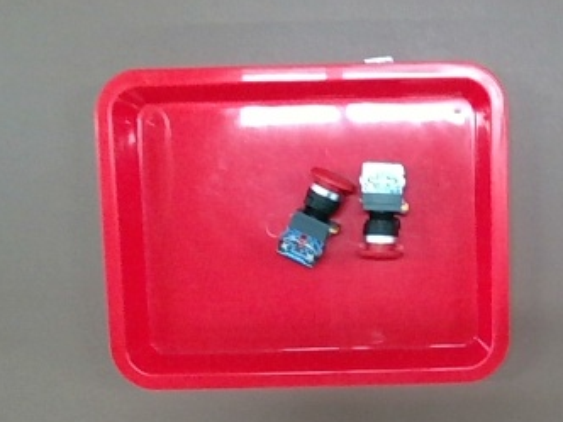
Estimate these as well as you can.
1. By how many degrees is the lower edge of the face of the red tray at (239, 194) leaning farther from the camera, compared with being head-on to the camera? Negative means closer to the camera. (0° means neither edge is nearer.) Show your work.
Normal (right, down, forward): [-0.17, 0.04, -0.99]
Result: 1
